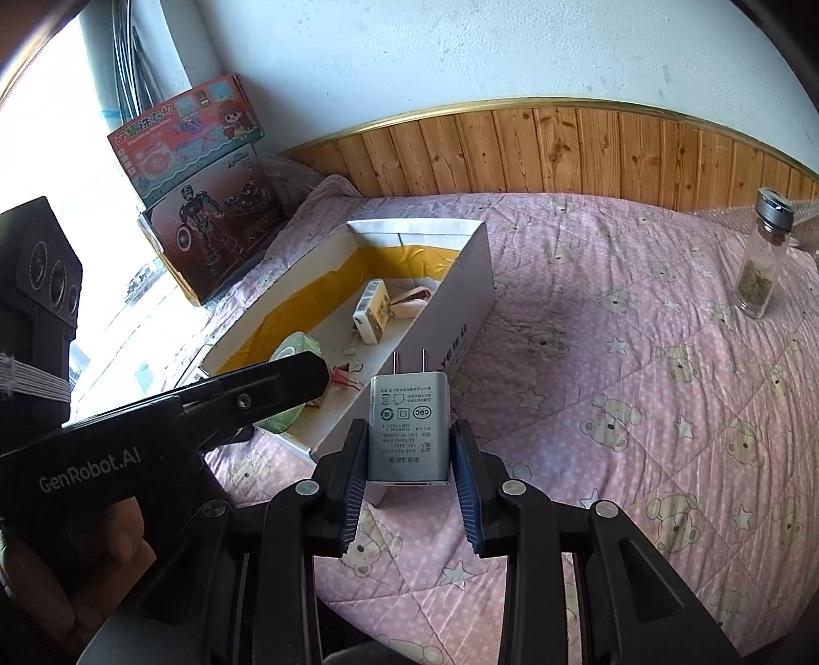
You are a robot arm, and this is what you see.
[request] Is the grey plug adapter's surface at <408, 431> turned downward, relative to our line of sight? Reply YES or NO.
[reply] NO
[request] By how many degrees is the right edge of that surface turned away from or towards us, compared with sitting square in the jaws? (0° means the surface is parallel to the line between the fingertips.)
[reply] Towards by 13 degrees.
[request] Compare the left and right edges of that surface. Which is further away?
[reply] Left.
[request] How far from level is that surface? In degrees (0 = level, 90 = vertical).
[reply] 16 degrees.
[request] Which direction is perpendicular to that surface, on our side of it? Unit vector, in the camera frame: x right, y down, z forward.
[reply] (-0.22, -0.48, -0.85)
